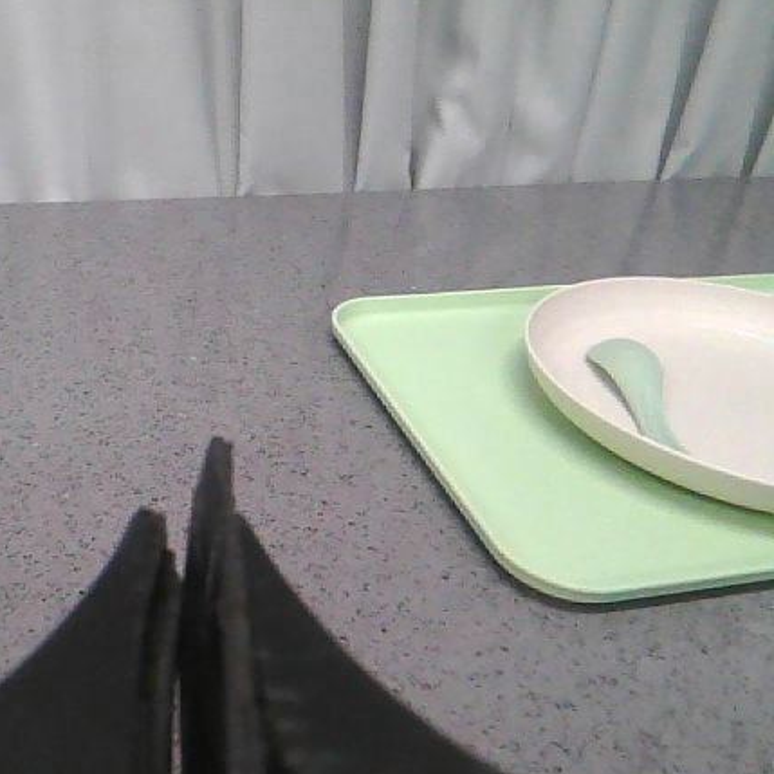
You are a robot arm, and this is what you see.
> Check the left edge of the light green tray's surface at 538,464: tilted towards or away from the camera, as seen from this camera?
Towards the camera.
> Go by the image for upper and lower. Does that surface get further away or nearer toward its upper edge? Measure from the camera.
Further away.
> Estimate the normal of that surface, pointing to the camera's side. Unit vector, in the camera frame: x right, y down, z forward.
x=0.14, y=-0.85, z=-0.50
